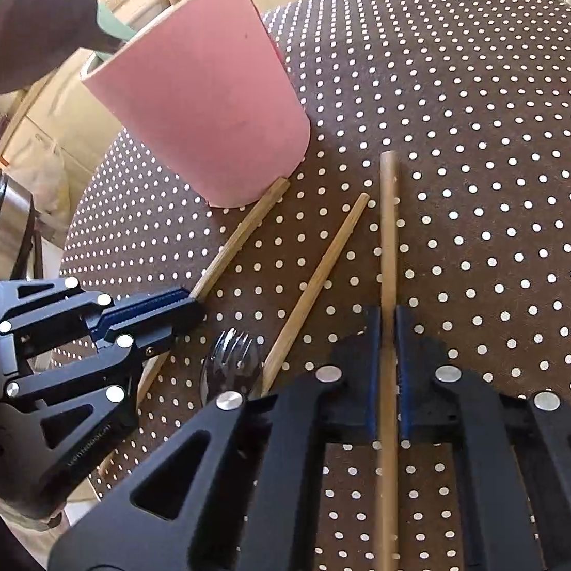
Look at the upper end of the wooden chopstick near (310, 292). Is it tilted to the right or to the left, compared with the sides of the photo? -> right
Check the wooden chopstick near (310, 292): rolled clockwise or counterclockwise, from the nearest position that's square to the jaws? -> CW
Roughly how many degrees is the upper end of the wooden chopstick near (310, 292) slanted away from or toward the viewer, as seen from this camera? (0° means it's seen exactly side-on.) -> 0°
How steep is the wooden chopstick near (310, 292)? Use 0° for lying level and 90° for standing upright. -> 0°
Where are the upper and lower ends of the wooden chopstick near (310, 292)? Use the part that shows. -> (366, 193) and (258, 392)
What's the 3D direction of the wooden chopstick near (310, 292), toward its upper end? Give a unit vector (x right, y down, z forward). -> (0.49, -0.87, -0.02)
